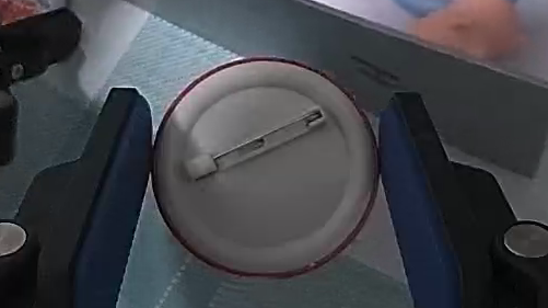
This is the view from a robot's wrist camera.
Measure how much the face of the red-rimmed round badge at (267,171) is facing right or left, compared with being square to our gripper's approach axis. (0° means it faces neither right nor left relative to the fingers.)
right by 4°
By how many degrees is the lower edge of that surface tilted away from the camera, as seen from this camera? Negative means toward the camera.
-7
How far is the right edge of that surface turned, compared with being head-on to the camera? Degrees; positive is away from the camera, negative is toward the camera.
3
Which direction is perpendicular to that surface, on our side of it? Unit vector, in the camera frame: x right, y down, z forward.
(0.06, -0.15, -0.99)
